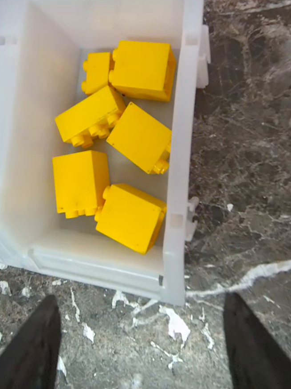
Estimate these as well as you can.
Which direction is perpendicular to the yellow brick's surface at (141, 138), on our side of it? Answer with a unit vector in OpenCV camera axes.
[-0.24, 0.06, -0.97]
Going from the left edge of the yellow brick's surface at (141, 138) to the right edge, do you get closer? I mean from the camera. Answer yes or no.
yes
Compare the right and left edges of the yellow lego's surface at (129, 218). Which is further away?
left
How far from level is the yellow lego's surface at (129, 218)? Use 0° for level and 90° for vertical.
1°
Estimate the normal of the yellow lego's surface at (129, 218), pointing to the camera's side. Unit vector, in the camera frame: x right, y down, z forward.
[-0.24, 0.06, -0.97]
